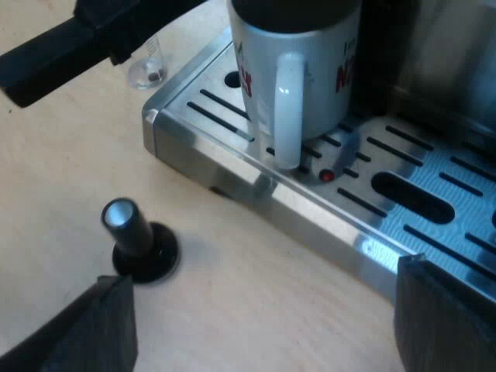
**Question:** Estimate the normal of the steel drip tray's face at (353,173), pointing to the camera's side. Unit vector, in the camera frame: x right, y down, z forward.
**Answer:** x=-0.10, y=-0.53, z=-0.84

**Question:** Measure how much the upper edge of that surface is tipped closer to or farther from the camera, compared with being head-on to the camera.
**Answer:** farther from the camera by 34°

